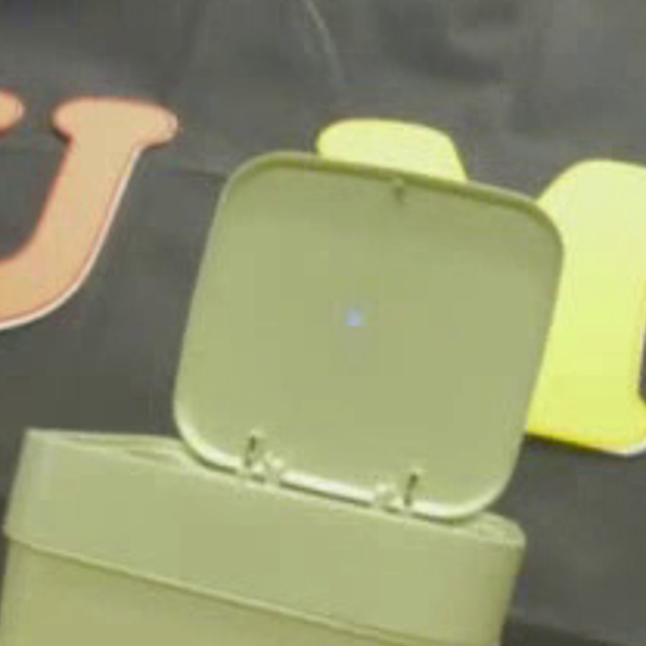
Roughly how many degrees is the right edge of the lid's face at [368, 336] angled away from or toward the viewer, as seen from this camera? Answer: toward the viewer by 8 degrees
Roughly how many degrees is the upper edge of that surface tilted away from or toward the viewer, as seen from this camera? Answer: away from the viewer by 6 degrees
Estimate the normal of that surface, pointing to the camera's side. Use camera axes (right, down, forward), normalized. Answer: x=-0.18, y=-0.11, z=-0.98
